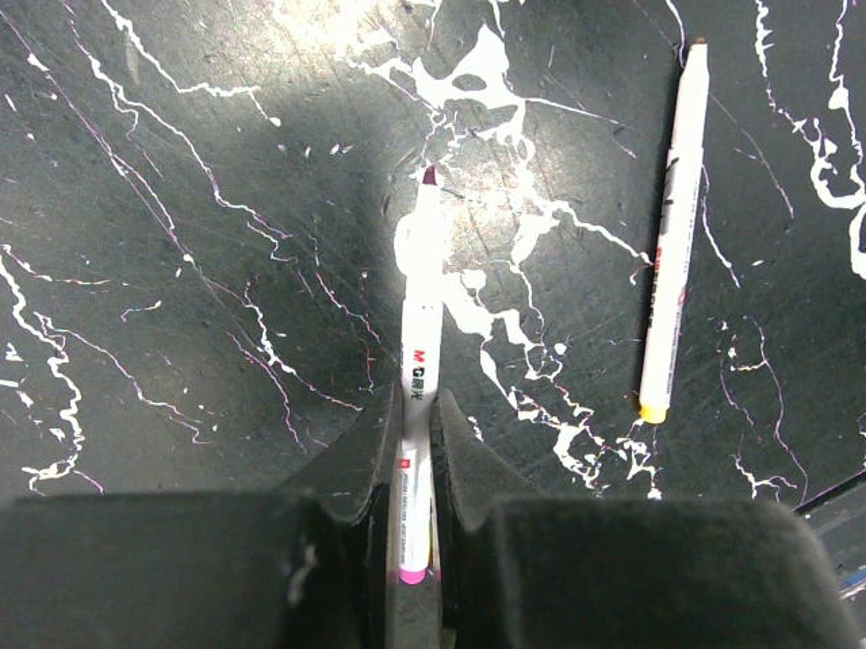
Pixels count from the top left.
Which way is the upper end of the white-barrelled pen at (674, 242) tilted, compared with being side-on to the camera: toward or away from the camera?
toward
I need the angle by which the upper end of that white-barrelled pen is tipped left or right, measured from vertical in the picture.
7 degrees right
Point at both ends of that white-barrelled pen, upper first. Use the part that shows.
(700, 39) and (650, 422)
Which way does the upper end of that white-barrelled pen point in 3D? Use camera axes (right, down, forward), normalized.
[-0.04, -0.93, -0.37]
